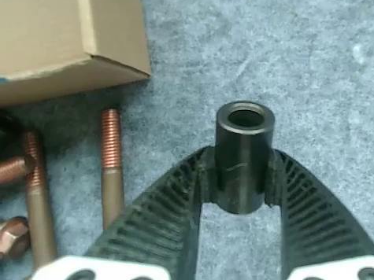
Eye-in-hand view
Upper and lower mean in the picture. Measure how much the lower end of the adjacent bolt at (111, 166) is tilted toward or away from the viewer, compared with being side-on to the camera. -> 1 degree toward the viewer
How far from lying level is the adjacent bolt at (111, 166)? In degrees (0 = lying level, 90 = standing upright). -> 5 degrees
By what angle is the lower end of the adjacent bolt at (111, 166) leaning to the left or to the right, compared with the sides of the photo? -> 2 degrees to the right
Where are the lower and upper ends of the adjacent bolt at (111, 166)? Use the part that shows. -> (113, 227) and (109, 109)
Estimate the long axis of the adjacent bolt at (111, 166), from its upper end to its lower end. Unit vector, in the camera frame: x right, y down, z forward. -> x=0.09, y=0.99, z=-0.07
